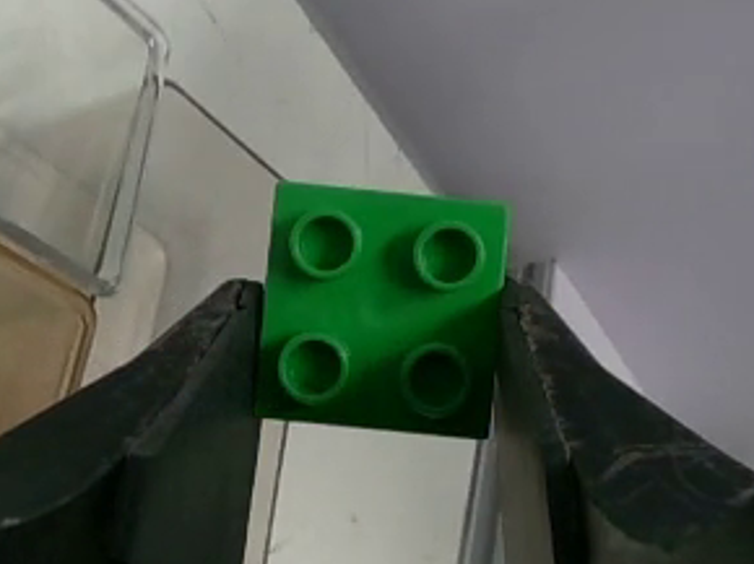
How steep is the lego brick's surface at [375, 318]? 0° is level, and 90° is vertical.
62 degrees
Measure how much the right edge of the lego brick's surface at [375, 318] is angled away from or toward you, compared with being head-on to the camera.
toward by 2 degrees
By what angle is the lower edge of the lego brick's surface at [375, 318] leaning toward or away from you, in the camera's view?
away by 4 degrees
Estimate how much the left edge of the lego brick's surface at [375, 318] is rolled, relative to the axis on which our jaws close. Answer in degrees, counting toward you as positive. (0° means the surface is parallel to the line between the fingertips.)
1
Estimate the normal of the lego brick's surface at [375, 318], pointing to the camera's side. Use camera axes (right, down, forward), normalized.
x=-0.03, y=0.04, z=-1.00
